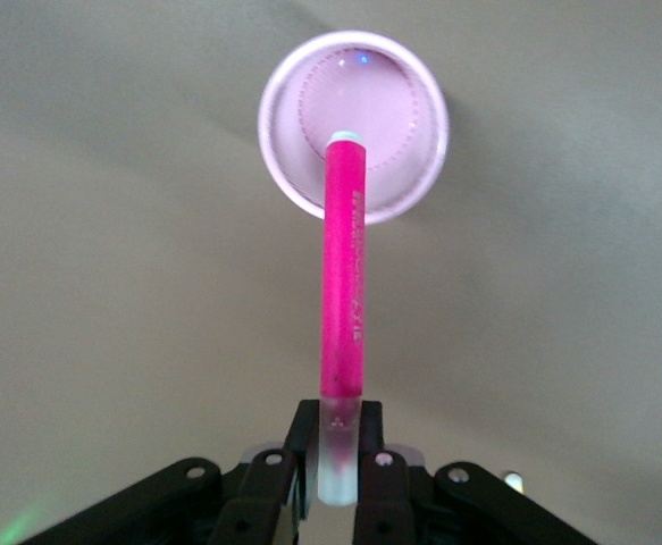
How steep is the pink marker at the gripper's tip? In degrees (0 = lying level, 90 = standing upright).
30 degrees

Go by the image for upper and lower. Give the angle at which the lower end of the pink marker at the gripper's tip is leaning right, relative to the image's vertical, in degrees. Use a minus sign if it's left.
-2

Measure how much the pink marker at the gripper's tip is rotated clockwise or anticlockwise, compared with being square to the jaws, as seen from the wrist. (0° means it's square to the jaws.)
3 degrees clockwise

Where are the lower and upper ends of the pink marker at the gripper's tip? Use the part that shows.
(335, 504) and (350, 132)

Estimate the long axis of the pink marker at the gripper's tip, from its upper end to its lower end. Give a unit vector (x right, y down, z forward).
x=-0.04, y=1.00, z=-0.05

